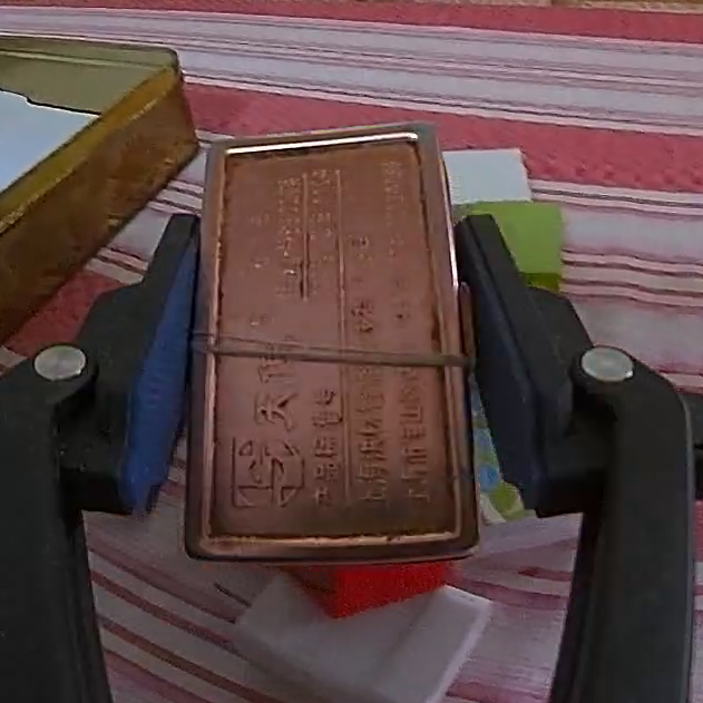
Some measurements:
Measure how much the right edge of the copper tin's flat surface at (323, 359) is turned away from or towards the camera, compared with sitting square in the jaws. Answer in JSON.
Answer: {"direction": "towards", "degrees": 7}
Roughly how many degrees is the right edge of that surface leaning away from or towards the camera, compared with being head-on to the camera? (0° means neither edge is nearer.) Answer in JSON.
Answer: {"direction": "towards", "degrees": 7}
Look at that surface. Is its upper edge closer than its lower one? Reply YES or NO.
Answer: NO
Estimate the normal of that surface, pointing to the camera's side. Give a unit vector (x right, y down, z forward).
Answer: [-0.08, -0.29, -0.95]
